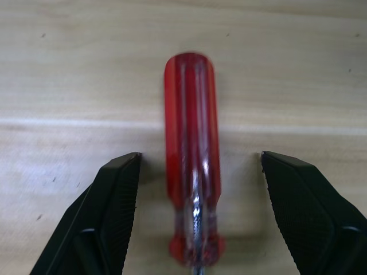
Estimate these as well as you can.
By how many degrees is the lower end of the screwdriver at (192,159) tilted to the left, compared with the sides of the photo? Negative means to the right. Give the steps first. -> Ends: lower (197,274); upper (187,52)
Result: -2
